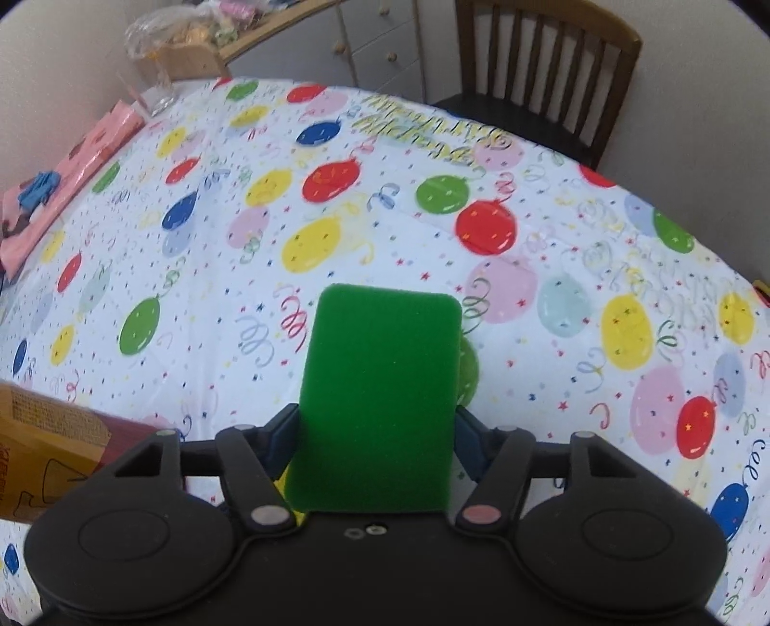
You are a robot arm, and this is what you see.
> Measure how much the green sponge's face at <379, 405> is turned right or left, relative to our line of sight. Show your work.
Normal (right, down, forward): x=0.02, y=-0.36, z=-0.93
Result: 0°
